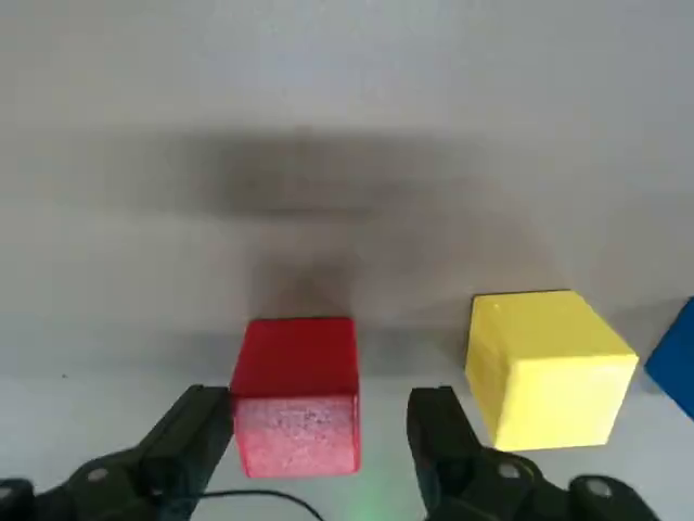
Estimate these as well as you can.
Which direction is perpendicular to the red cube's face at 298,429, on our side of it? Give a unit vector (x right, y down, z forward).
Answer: x=0.04, y=0.40, z=-0.92
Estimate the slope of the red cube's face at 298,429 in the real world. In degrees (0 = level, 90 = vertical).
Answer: 3 degrees
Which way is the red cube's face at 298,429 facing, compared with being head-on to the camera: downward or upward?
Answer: downward
